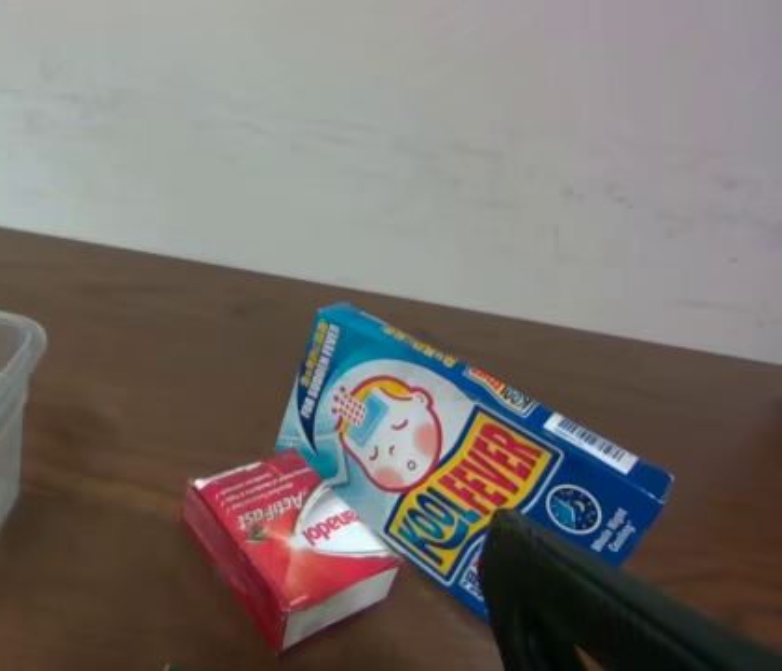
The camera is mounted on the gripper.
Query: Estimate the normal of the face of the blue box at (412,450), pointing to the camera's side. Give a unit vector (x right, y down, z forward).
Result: x=-0.46, y=0.16, z=-0.87
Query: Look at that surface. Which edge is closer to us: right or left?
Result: the right edge
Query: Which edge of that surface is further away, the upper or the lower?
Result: the lower edge
